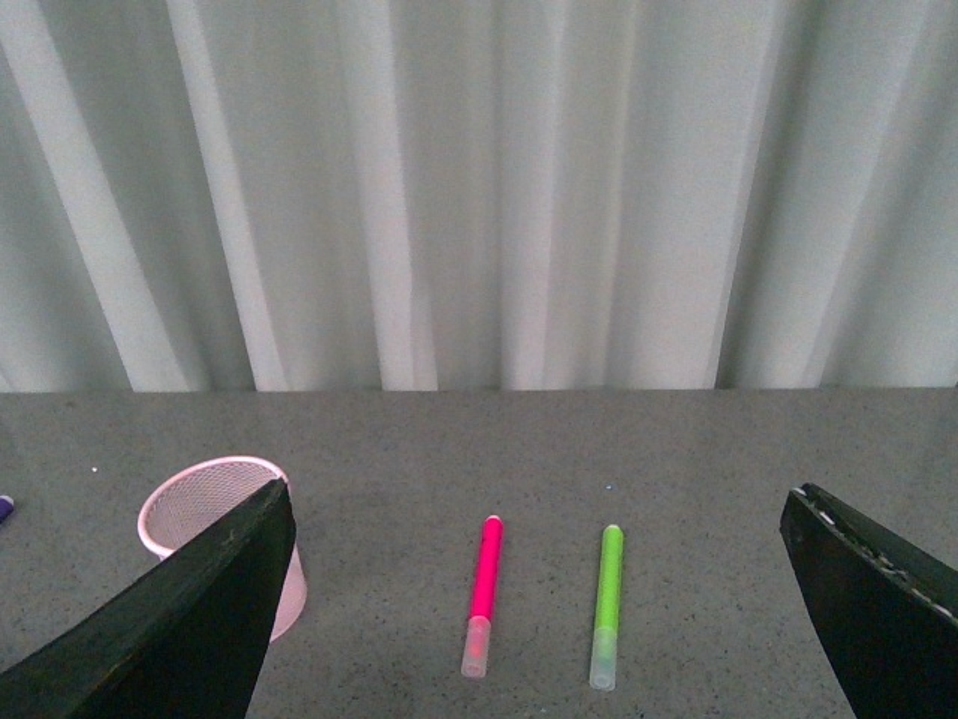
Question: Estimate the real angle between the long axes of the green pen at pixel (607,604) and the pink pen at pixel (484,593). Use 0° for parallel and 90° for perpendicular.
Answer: 7 deg

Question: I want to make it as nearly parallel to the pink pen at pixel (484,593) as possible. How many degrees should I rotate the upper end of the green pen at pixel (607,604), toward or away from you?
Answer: turn it 2 deg toward me

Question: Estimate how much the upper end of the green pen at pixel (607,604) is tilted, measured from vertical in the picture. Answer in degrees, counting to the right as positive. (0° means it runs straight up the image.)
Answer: 5

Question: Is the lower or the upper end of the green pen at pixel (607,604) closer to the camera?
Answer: lower

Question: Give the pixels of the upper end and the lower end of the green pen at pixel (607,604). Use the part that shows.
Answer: (614,524) and (600,690)

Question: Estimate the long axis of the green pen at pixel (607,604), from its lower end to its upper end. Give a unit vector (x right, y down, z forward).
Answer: x=0.24, y=-0.52, z=0.82

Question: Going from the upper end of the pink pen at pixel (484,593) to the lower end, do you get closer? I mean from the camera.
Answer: yes

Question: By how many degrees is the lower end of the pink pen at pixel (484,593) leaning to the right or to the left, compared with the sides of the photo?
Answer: 8 deg left

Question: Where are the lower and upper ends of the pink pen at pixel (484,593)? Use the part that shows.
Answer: (472,678) and (494,515)

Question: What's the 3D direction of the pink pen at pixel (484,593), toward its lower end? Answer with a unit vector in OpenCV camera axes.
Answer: x=-0.12, y=0.55, z=-0.83

